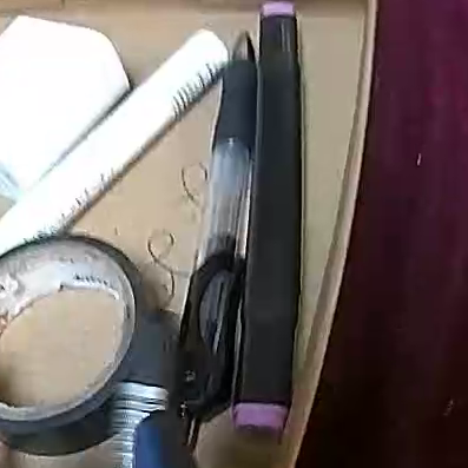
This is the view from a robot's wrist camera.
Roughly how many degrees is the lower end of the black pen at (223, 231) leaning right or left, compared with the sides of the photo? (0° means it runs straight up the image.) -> left by 7 degrees
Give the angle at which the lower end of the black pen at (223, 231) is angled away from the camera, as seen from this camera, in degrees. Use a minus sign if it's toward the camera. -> -37
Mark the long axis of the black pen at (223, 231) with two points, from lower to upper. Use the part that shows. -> (193, 426) and (243, 35)
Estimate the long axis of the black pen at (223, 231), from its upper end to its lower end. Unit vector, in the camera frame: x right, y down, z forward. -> [-0.10, 0.82, -0.56]
